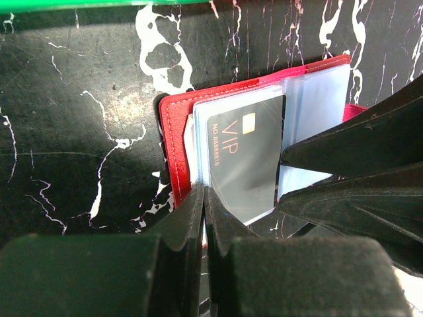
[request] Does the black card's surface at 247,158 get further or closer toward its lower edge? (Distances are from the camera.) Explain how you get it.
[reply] Normal (right, down, forward): (0.57, 0.32, -0.75)
Result: further
